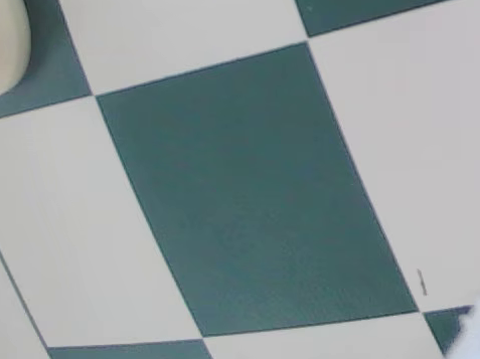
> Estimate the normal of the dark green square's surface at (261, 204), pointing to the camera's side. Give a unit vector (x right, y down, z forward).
[-0.46, 0.39, -0.80]
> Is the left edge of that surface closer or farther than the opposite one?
Farther.
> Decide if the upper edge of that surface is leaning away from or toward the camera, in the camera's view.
Toward.
